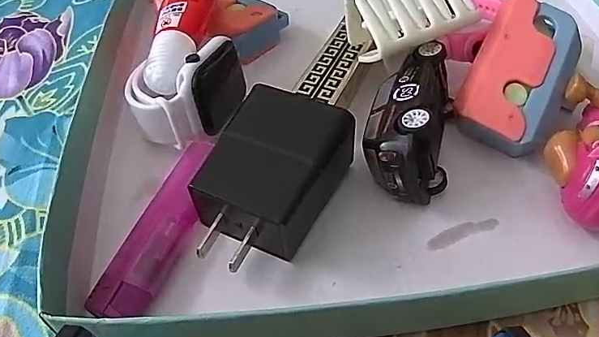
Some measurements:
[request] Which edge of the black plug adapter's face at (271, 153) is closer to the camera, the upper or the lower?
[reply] The lower edge.
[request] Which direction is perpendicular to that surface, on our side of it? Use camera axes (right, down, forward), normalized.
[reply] (-0.06, -0.54, -0.84)
